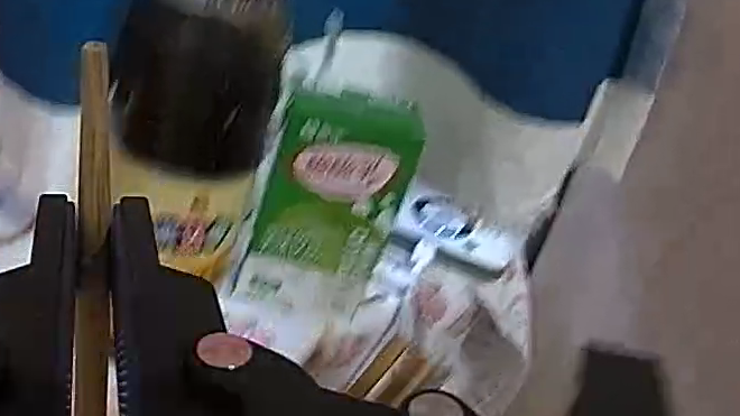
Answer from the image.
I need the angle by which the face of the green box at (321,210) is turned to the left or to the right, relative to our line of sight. 1° right
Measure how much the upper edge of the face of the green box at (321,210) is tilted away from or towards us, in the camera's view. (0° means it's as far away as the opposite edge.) 30° towards
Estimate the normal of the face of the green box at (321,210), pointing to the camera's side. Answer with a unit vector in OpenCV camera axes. (0.08, 0.49, -0.87)
